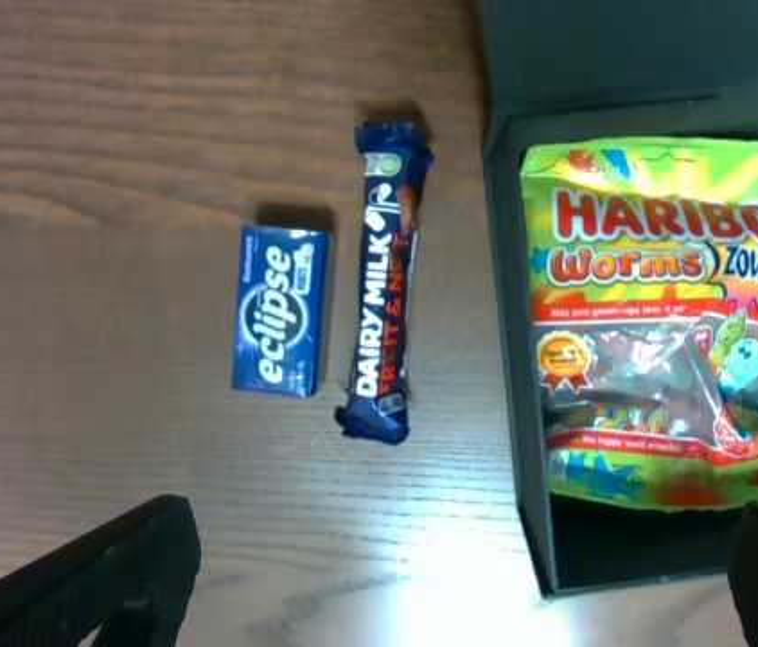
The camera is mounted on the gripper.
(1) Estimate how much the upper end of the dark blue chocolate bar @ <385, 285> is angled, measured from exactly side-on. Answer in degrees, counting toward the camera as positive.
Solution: 4
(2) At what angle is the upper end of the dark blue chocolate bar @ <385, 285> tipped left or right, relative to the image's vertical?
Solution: right by 3°
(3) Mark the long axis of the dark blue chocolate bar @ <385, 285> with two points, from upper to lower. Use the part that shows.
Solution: <394, 123> and <376, 442>
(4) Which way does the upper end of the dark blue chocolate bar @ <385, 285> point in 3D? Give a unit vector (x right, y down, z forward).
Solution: x=0.05, y=-0.99, z=-0.14
